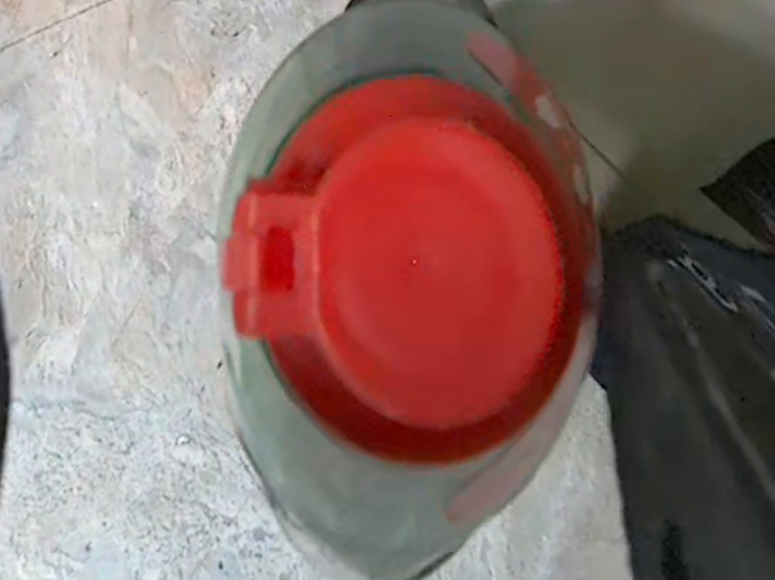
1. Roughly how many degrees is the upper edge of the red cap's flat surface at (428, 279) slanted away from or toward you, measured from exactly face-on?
4° toward
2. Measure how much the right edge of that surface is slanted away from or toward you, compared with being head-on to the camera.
6° away
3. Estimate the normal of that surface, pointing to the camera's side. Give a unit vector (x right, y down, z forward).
x=0.07, y=0.09, z=-0.99
